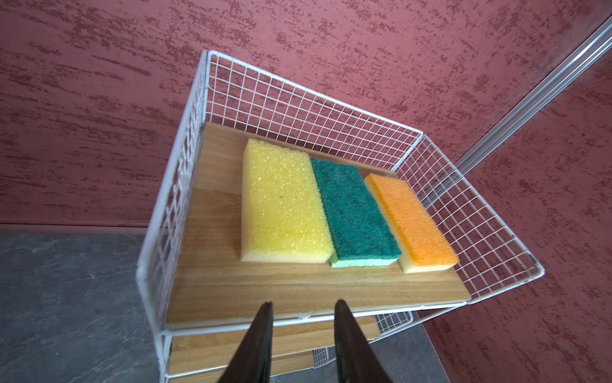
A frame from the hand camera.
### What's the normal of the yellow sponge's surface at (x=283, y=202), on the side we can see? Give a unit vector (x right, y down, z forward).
[0.41, -0.65, -0.63]

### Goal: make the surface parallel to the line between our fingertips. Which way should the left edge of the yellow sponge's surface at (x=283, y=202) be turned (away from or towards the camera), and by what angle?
turn it 24 degrees away from the camera

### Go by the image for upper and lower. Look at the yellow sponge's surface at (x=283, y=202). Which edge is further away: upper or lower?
upper

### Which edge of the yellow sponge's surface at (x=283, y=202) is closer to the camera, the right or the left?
left

